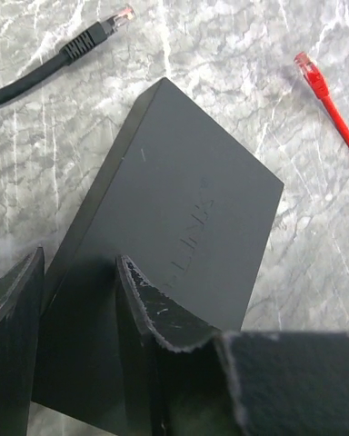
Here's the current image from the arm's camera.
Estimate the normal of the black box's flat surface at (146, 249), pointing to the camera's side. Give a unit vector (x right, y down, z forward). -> x=0.60, y=-0.10, z=-0.79
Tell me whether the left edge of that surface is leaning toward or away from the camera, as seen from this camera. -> toward
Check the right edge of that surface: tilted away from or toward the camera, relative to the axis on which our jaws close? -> away
